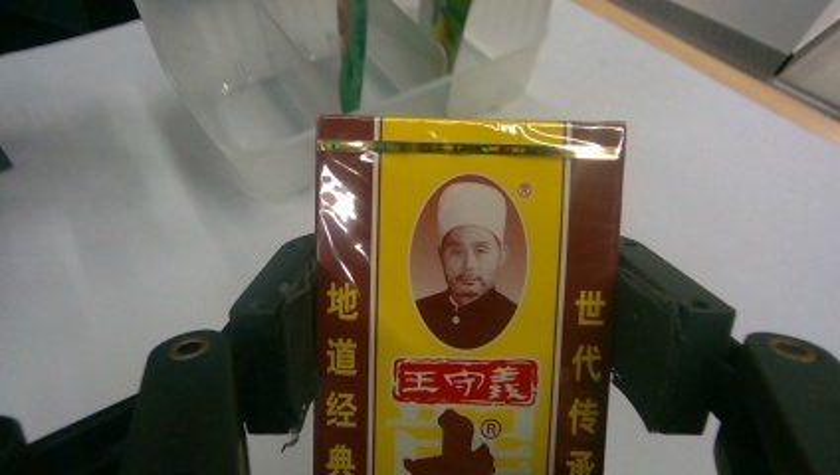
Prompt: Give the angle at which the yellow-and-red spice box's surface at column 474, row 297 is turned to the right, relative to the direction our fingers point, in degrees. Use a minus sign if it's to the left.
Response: -2

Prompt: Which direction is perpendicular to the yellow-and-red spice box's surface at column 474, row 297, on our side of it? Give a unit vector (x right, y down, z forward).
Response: [-0.02, 0.07, -1.00]

